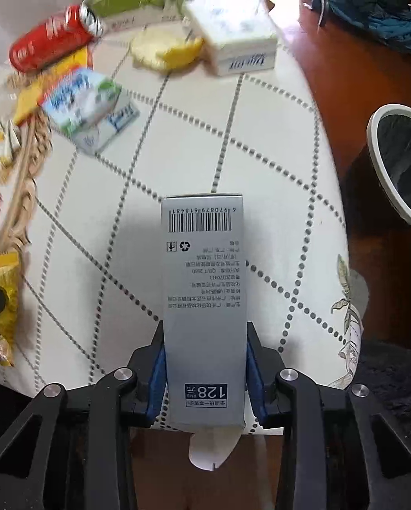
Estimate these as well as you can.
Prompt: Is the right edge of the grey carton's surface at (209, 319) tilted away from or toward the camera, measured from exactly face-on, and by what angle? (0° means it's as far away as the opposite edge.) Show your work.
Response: Normal (right, down, forward): [-0.08, -0.02, -1.00]
Result: toward the camera by 4°

